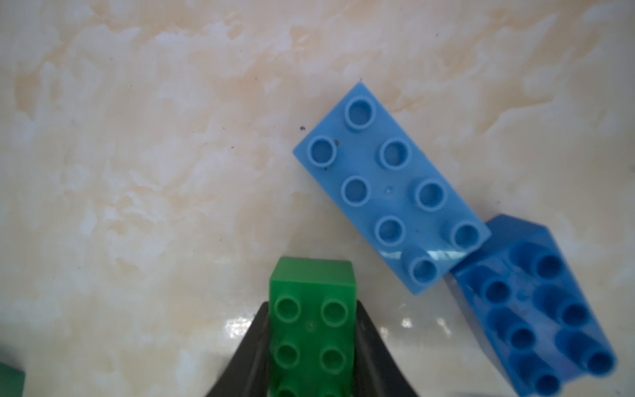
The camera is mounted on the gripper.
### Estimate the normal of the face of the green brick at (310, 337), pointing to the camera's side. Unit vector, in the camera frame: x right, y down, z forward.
[-0.03, 0.03, -1.00]

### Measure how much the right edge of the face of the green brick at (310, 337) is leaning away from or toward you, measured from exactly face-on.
4 degrees toward me

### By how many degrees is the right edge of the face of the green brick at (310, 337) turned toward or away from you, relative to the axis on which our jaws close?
3 degrees toward me

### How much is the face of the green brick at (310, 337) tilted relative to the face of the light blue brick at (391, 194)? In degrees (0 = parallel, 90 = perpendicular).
4 degrees

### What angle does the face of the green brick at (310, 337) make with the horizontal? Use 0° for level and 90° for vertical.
6 degrees

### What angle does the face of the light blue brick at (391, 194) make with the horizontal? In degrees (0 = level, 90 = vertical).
2 degrees

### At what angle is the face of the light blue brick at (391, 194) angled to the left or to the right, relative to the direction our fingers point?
4 degrees to the left

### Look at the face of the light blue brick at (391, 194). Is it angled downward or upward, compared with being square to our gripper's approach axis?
upward

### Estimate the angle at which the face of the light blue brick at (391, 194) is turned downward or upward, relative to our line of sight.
5 degrees downward

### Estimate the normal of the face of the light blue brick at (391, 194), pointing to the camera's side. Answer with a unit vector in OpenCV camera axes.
[-0.04, 0.10, -0.99]

